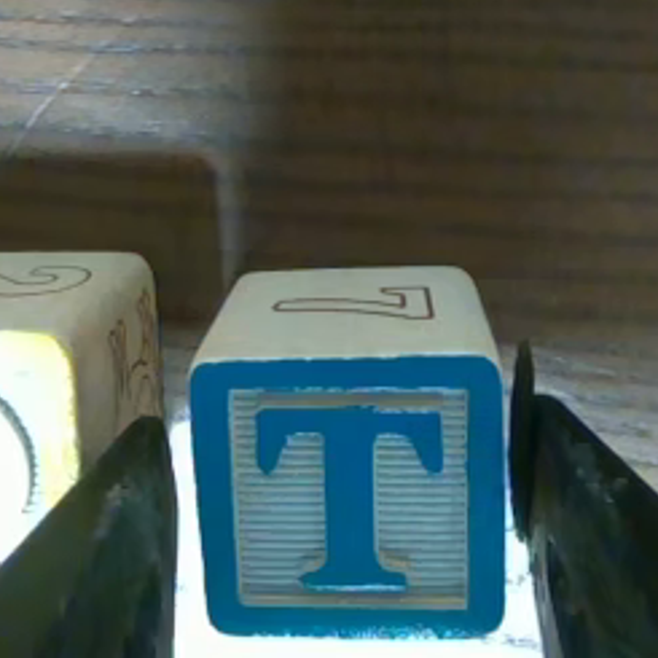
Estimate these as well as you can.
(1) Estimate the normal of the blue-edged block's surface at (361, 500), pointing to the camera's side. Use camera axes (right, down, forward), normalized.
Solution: (-0.05, 0.23, -0.97)
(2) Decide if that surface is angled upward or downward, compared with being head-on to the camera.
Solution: down
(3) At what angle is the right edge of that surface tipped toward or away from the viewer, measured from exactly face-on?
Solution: 1° toward
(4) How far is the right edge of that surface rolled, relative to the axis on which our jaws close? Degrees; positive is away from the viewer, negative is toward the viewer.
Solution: -3
